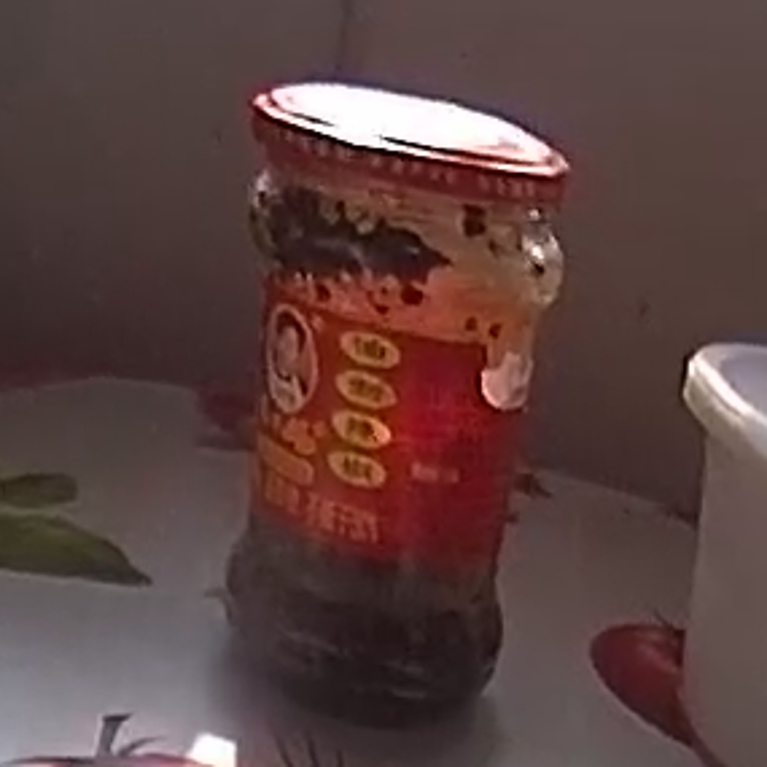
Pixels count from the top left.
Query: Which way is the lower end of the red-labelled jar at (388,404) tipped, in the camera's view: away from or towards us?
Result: Away.
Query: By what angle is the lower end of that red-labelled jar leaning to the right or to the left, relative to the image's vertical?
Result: 4 degrees left.
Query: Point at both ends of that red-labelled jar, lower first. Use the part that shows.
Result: (357,719) and (397,91)
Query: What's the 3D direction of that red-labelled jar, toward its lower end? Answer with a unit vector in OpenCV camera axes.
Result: x=-0.12, y=0.95, z=0.30
